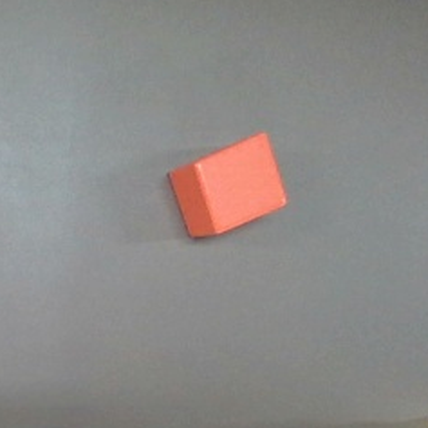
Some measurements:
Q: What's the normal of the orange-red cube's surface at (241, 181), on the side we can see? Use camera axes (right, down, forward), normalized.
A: [0.38, -0.02, -0.93]
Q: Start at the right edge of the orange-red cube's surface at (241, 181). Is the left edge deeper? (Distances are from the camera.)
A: No
